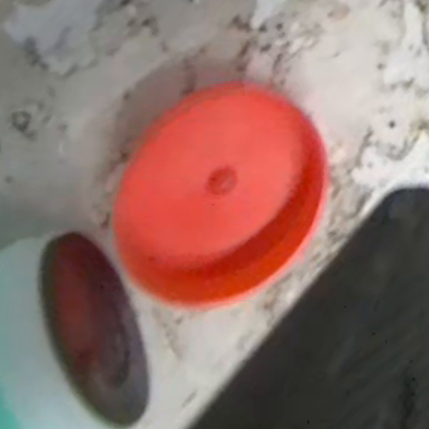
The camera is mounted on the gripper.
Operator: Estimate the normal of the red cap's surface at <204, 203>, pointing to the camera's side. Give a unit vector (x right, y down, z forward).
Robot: [0.06, 0.26, -0.96]
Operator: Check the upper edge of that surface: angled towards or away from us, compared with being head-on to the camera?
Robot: Towards
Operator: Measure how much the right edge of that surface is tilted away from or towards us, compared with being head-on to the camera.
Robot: 3° away
